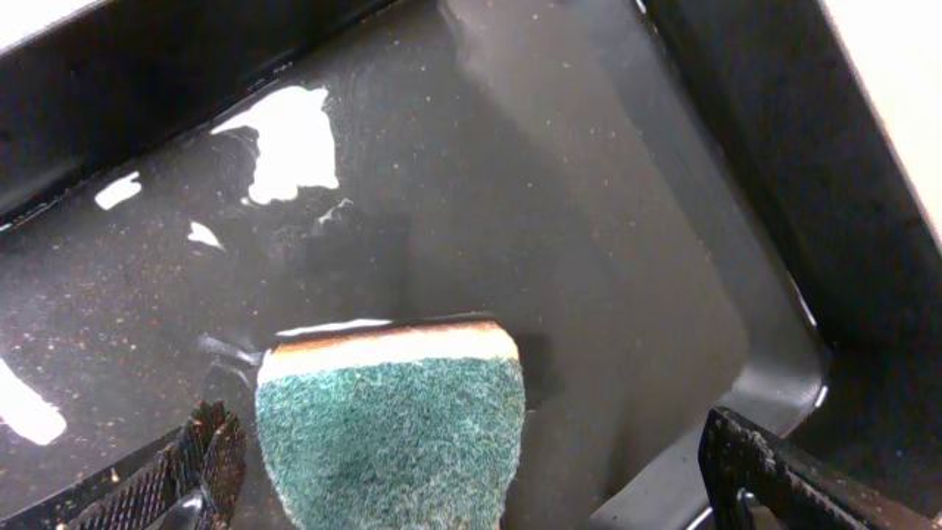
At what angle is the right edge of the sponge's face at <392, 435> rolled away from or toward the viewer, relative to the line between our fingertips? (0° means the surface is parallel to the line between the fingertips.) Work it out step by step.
Normal (right, down, forward): [0.15, 0.05, -0.99]
Line between the fingertips: [1.00, 0.01, 0.00]
Result: 9° away from the viewer.

